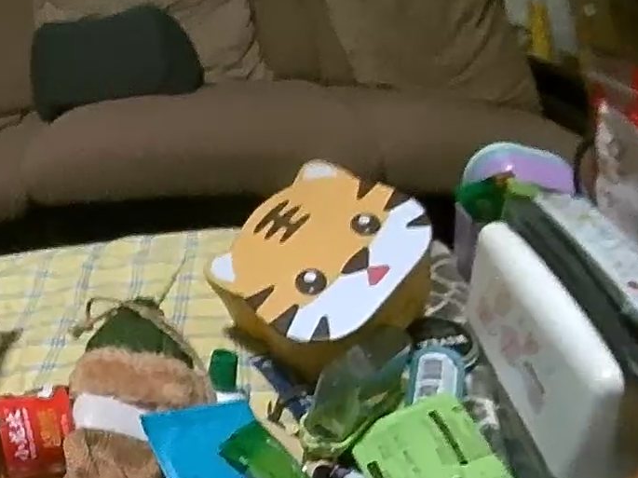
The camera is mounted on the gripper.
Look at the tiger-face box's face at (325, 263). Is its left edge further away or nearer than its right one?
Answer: Further away
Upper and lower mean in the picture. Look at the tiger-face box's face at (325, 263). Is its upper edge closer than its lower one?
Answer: No
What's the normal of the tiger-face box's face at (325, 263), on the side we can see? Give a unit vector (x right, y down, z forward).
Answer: (-0.16, -0.66, -0.73)
